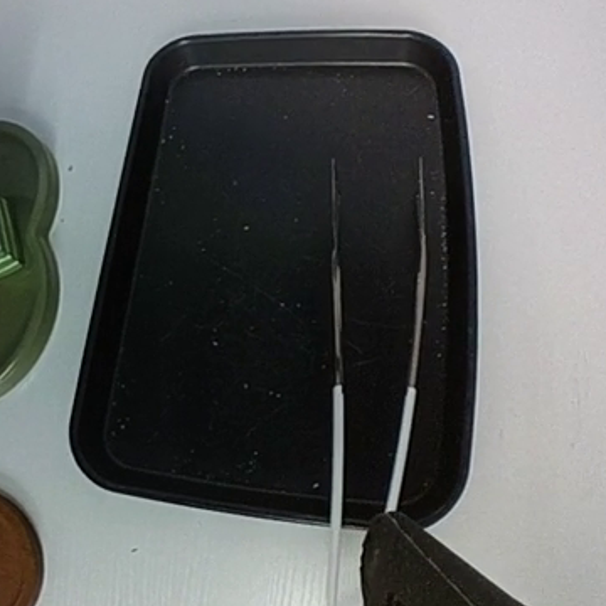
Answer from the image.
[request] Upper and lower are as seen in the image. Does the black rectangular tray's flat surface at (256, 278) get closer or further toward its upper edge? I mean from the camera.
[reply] further
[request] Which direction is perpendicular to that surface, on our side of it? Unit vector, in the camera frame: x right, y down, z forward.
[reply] x=-0.06, y=-0.31, z=-0.95
